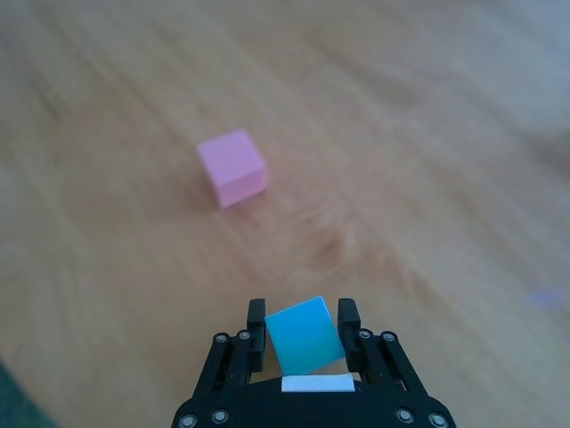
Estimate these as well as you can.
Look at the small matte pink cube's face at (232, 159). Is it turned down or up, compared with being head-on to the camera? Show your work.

Normal (right, down, forward): (0.07, -0.38, -0.92)
Result: Up

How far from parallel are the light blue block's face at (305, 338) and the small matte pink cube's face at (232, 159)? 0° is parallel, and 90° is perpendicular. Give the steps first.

Normal (right, down, forward): (-0.10, -0.47, -0.88)
Other normal: (0.07, -0.38, -0.92)
Result: 11°

